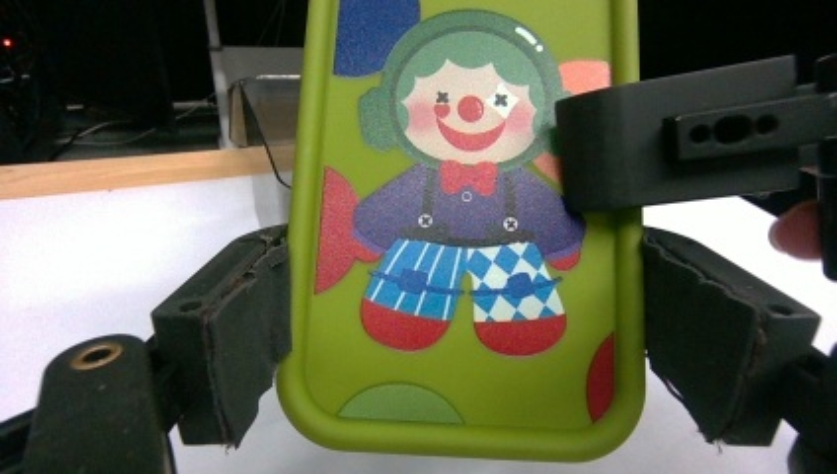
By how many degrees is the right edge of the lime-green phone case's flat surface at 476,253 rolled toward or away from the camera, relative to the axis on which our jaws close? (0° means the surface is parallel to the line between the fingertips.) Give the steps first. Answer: Normal (right, down, forward): [-0.06, -0.11, -0.99]
Line between the fingertips: [1.00, 0.01, 0.00]
Result: toward the camera by 3°
